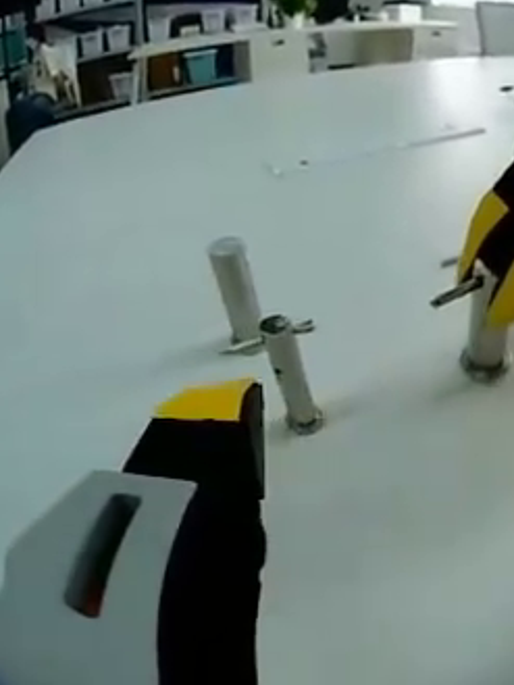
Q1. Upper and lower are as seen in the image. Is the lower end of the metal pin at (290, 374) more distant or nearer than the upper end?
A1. More distant.

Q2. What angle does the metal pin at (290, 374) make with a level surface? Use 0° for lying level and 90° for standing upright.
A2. 90°.

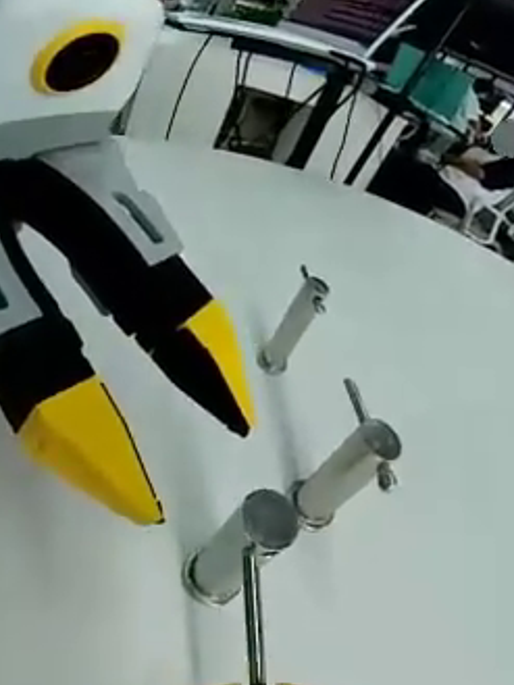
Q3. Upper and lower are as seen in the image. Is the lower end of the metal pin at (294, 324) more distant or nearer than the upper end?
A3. More distant.

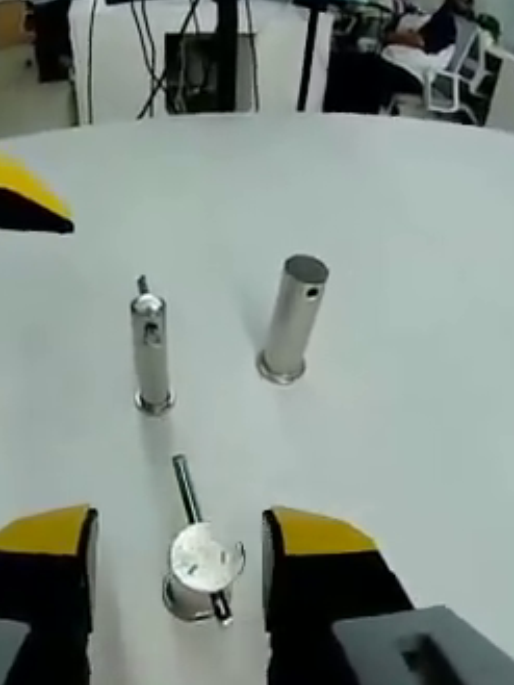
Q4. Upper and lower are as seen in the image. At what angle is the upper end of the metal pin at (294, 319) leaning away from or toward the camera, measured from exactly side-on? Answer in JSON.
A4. {"direction": "toward", "degrees": 43}

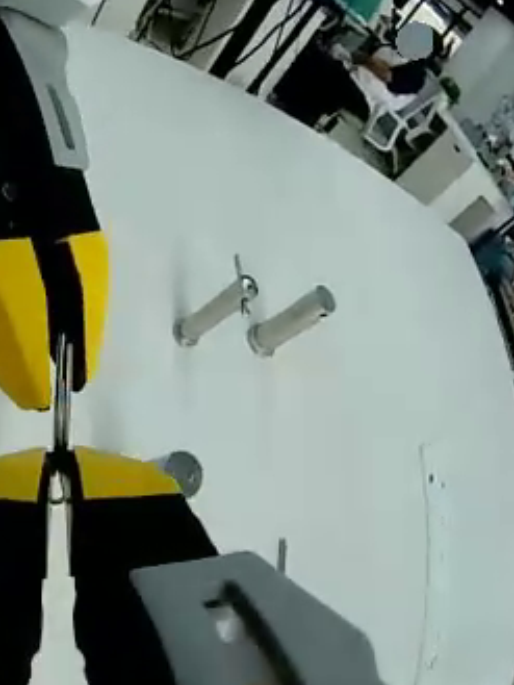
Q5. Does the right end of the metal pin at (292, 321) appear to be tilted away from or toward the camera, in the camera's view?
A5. Toward.

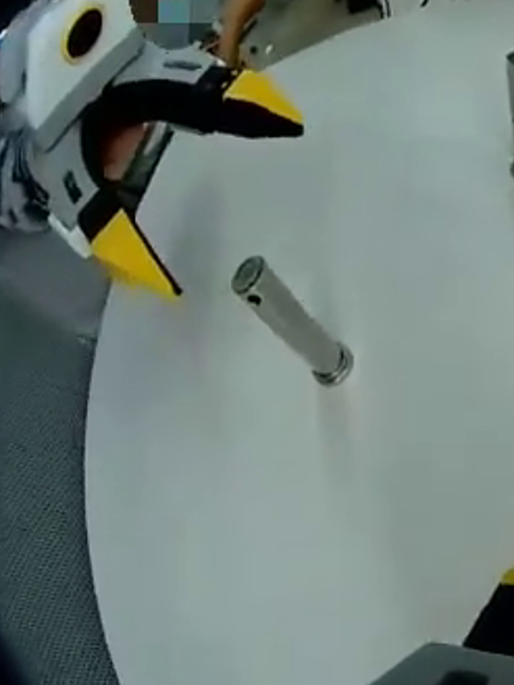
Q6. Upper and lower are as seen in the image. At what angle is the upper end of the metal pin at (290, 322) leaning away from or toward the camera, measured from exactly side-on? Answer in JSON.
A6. {"direction": "toward", "degrees": 45}

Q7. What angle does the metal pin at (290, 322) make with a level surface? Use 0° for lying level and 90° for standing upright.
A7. 89°.

